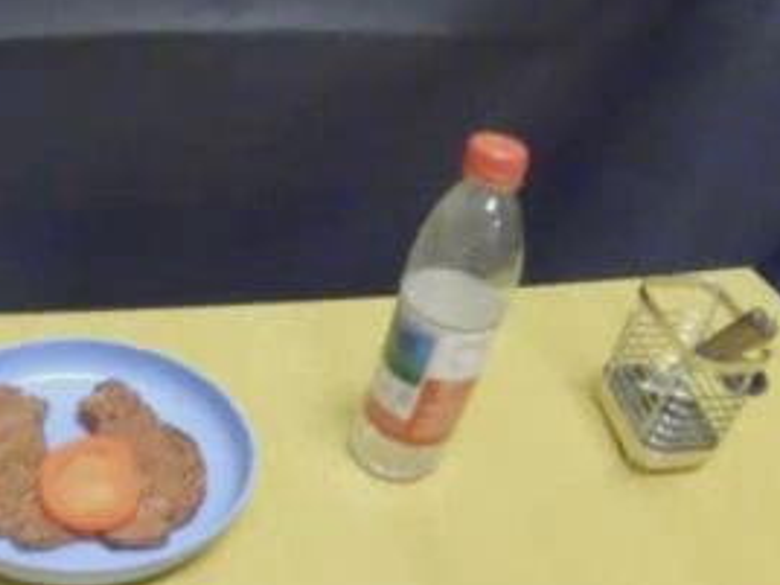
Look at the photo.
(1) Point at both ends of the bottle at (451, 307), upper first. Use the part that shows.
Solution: (504, 135) and (379, 475)
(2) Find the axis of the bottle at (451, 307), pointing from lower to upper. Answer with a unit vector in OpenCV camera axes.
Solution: [0.27, -0.88, -0.40]
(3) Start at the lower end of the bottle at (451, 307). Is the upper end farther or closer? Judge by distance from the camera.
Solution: Closer
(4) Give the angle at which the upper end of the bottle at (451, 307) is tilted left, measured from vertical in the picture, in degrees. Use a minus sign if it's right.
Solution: -20
